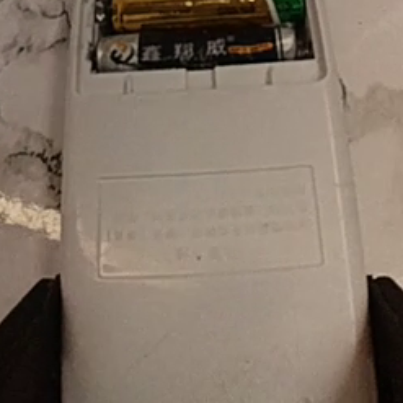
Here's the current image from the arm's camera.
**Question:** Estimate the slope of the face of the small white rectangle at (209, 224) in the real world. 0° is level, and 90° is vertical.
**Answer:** 2 deg

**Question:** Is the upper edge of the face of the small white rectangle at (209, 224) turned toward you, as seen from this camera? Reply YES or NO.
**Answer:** NO

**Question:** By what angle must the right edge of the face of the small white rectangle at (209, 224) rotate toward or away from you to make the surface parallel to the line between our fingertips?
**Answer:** Turn it away from me by 2 deg

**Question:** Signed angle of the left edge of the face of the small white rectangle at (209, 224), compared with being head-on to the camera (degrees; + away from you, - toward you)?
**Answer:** 3

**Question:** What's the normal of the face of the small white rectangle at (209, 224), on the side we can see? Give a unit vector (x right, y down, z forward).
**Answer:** (-0.07, -0.24, -0.97)

